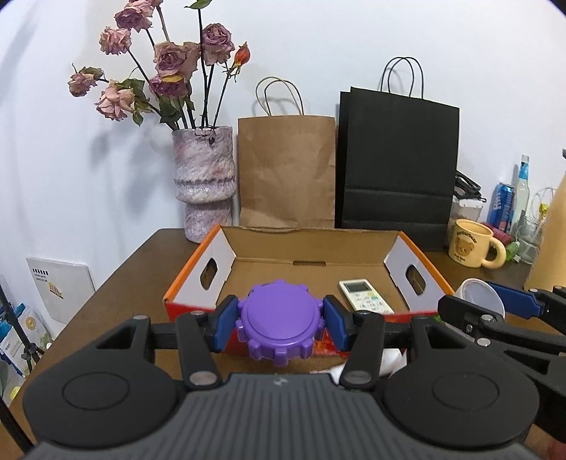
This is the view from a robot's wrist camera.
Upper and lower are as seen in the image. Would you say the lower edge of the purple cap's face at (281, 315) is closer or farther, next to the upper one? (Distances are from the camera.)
Closer
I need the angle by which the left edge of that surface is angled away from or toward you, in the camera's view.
Away from me by 3 degrees
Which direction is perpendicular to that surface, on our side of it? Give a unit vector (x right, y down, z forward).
(-0.03, -0.79, -0.62)
